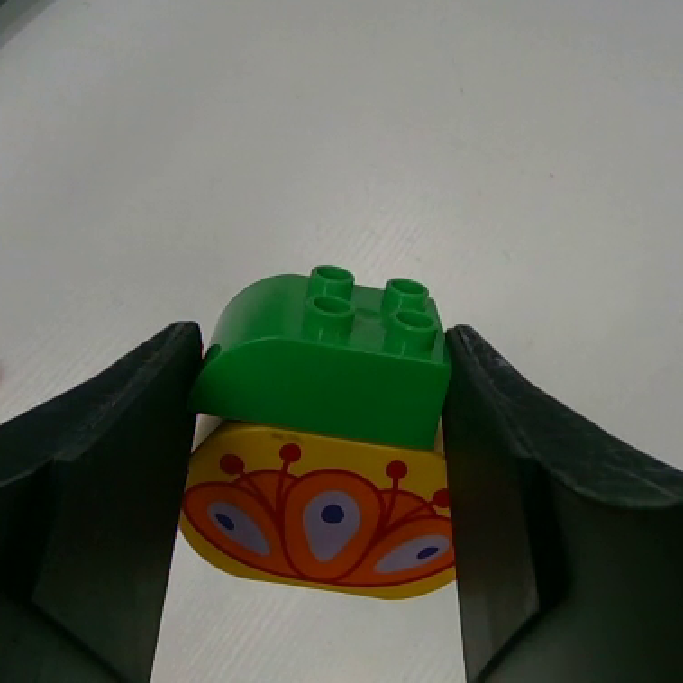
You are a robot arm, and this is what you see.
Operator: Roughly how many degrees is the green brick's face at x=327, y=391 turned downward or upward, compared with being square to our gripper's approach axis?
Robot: 30 degrees up
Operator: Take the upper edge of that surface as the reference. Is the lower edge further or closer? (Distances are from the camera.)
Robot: further
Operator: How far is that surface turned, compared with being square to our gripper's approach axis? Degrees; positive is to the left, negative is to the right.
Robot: 3
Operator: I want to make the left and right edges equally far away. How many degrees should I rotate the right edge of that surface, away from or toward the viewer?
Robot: turn it 5 degrees away from the viewer
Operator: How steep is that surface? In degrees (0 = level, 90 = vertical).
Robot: 41 degrees
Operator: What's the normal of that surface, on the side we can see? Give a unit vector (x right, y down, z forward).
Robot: (-0.05, 0.46, -0.89)
